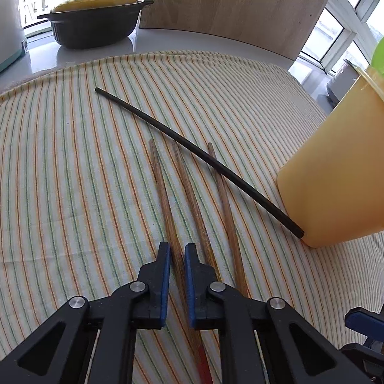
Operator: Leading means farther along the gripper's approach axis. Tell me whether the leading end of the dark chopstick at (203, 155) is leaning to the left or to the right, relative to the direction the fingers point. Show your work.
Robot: Ends: left (95, 88); right (302, 236)
Axis, right to left (right, down, forward): x=-0.80, y=-0.60, z=0.06
Fingers: x=-0.10, y=-0.23, z=0.97
Result: to the left
